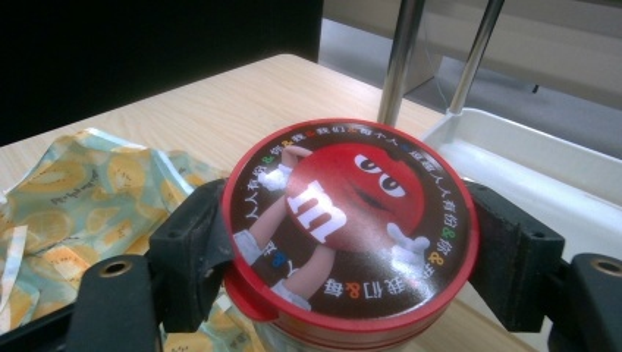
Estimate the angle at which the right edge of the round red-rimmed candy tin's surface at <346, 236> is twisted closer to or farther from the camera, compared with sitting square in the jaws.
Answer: 2 degrees farther from the camera
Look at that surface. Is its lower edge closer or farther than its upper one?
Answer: Closer
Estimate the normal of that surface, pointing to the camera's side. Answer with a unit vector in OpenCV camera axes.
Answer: [0.05, -0.62, -0.78]
